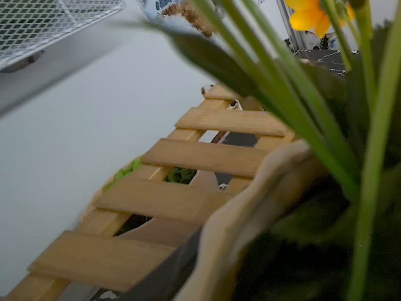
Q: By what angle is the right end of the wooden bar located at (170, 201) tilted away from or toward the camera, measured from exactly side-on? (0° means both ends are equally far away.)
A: 45° toward the camera
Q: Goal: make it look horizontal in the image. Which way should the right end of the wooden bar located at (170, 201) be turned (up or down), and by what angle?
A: turn it 8° up
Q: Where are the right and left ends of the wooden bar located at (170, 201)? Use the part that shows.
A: (228, 209) and (101, 192)
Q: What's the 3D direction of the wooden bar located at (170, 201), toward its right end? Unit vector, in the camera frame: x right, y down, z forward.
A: [0.72, 0.14, -0.68]
